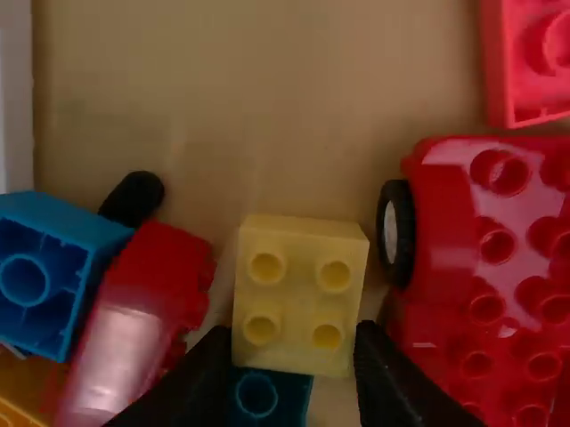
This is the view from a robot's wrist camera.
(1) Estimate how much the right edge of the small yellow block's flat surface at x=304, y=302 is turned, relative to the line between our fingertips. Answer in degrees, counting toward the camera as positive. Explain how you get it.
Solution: Normal (right, down, forward): [-0.05, 0.07, -1.00]
Line between the fingertips: [1.00, -0.01, -0.03]
Result: 2
